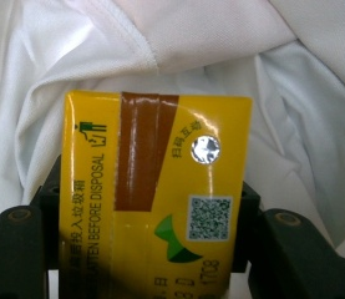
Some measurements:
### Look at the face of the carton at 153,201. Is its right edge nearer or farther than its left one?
Farther

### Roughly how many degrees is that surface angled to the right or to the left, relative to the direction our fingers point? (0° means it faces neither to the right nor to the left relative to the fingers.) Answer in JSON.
{"direction": "left", "degrees": 2}

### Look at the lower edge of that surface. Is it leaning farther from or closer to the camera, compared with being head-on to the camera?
Farther

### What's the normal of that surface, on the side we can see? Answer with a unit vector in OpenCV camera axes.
x=0.21, y=0.12, z=-0.97

